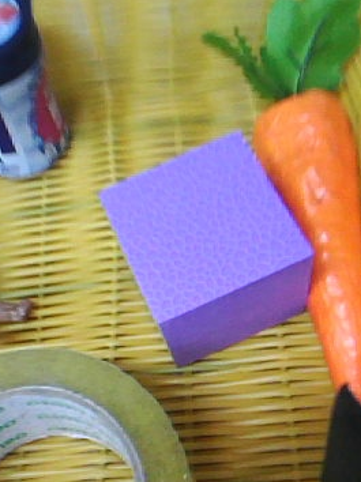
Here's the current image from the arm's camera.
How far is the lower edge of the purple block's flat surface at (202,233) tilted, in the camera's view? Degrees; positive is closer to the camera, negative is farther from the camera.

28

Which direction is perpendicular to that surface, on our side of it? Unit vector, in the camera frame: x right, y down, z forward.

[-0.10, -0.45, -0.89]

